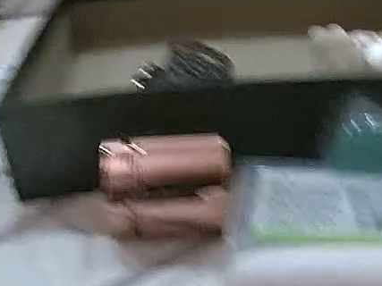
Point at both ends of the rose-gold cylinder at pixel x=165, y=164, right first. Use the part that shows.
x=230, y=157 and x=99, y=171
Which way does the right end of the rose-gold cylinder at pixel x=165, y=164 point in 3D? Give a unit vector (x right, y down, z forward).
[0.99, -0.09, 0.07]
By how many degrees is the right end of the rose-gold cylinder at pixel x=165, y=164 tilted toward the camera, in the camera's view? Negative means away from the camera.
-1
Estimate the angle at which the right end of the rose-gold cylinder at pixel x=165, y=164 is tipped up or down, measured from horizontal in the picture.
6 degrees up.
